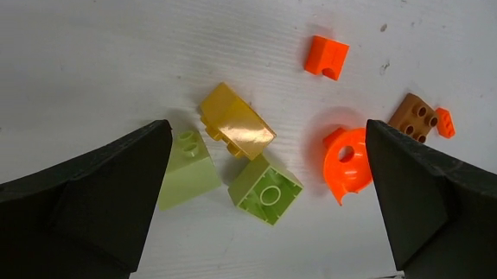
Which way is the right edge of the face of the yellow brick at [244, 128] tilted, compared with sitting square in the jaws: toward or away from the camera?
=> away from the camera
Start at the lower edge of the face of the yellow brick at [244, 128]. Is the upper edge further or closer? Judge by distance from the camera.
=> closer
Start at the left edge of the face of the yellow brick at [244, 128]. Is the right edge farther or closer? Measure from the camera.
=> farther
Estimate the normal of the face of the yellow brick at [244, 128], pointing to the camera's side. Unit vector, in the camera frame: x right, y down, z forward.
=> [0.26, 0.39, -0.88]
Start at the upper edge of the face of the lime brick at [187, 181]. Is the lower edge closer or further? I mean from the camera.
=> further
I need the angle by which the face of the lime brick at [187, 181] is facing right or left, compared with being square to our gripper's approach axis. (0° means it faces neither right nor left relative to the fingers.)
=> right by 28°
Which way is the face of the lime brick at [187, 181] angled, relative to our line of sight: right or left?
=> right
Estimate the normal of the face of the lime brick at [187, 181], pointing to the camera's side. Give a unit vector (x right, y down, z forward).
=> [0.36, 0.49, -0.79]
